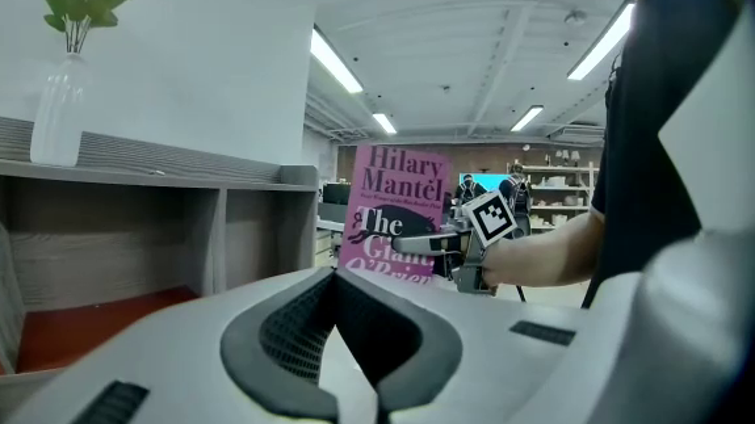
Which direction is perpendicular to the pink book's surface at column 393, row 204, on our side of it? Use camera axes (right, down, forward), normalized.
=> (0.13, 0.05, -0.99)
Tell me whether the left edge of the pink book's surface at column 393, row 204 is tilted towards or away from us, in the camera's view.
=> Towards.
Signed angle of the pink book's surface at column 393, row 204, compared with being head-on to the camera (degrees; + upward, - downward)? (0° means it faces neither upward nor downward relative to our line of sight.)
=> -1
